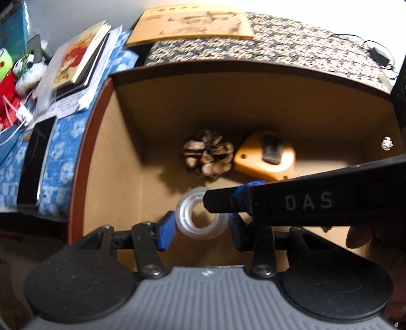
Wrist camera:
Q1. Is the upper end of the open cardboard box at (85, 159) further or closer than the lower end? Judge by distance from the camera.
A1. Further.

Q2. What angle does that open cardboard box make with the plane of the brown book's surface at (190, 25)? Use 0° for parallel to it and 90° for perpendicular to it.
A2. 3°.

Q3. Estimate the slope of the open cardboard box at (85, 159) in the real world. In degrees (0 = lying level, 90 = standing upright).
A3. 0°.

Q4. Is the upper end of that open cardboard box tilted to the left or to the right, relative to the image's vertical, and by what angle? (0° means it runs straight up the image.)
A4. Right by 13°.

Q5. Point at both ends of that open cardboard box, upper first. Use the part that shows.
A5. (112, 78) and (74, 244)

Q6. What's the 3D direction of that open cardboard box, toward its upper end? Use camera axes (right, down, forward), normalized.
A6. x=0.01, y=-0.93, z=0.37

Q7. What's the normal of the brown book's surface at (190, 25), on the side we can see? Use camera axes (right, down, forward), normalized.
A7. x=-0.03, y=-0.31, z=-0.95

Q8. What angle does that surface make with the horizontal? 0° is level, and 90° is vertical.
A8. 4°.

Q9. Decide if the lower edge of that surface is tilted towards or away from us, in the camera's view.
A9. Towards.

